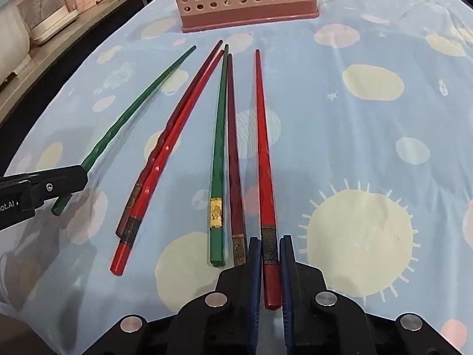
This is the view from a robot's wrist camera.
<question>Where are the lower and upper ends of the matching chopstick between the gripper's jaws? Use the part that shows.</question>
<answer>x=274, y=309 and x=257, y=50</answer>
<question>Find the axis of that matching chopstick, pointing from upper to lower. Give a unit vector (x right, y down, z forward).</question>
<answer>(-0.02, 0.73, -0.68)</answer>
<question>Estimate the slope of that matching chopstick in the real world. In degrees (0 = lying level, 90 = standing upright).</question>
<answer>8 deg.</answer>
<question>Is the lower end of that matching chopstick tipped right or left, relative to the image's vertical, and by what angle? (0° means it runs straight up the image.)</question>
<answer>Right by 4 deg.</answer>
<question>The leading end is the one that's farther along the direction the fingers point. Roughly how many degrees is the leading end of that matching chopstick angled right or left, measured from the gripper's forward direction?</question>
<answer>Left by 4 deg.</answer>
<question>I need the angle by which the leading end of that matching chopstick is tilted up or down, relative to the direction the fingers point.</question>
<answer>Up by 33 deg.</answer>
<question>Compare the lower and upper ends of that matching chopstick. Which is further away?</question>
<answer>Upper.</answer>
